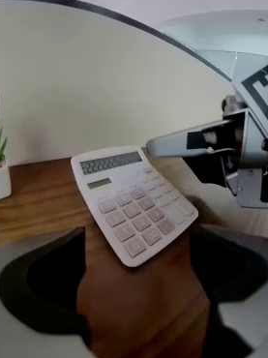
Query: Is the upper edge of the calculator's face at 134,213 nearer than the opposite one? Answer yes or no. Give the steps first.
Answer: Normal (right, down, forward): x=0.25, y=-0.66, z=-0.70
Result: No.
